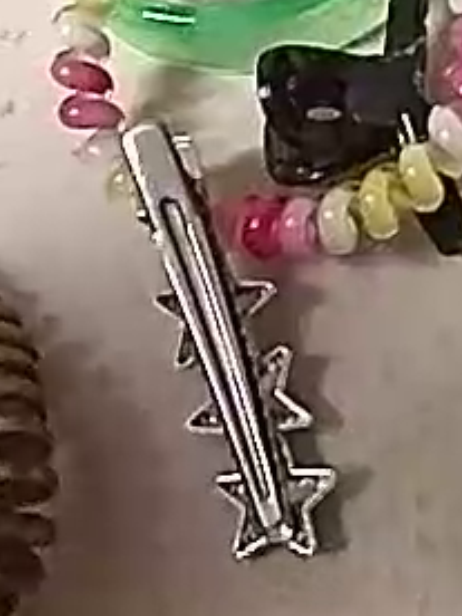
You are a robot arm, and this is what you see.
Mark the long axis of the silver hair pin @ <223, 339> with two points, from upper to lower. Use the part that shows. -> <139, 120> and <307, 557>
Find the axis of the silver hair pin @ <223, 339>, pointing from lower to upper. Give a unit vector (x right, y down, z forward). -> (-0.35, -0.92, 0.17)
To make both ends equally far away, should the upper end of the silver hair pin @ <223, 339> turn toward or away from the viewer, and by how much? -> Turn it 9 degrees toward the viewer
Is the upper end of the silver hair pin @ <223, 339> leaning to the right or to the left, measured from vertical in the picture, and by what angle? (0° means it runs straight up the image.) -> 21 degrees left
